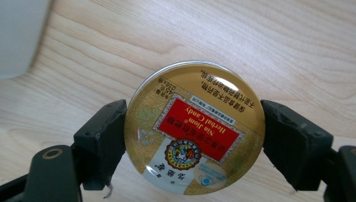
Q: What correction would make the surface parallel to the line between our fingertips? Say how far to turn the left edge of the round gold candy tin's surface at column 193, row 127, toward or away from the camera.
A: Turn it 1 degree away from the camera
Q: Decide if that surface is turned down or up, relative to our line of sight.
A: Down
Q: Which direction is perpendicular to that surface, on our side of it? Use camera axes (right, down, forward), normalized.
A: [0.03, 0.26, -0.97]
